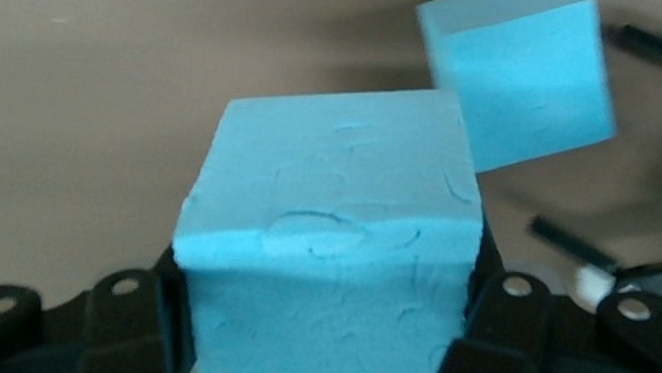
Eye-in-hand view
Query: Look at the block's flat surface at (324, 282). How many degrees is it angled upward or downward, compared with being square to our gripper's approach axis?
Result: Downward by 7 deg
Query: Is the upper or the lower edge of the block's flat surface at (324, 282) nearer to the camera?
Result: The upper edge
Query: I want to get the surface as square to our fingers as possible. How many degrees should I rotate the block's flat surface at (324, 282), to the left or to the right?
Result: Turn it to the left by 2 deg
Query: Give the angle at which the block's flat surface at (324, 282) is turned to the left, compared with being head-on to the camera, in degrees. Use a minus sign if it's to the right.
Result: 3
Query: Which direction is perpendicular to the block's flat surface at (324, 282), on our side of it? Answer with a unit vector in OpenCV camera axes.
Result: x=-0.04, y=0.48, z=-0.87
